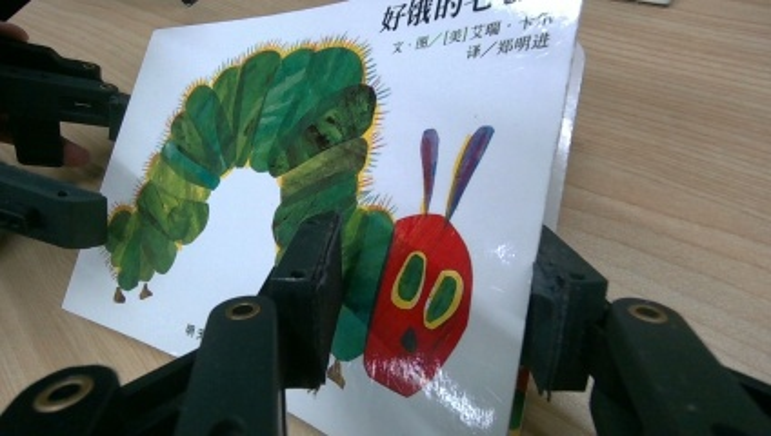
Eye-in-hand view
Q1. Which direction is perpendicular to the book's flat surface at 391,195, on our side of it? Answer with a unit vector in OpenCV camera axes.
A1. x=-0.46, y=-0.17, z=-0.87

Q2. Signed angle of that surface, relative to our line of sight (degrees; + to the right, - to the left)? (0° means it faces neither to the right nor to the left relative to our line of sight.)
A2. -27

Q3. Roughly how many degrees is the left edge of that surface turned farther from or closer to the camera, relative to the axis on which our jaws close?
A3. 28 degrees farther

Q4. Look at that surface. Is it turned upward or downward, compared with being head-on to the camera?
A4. Up

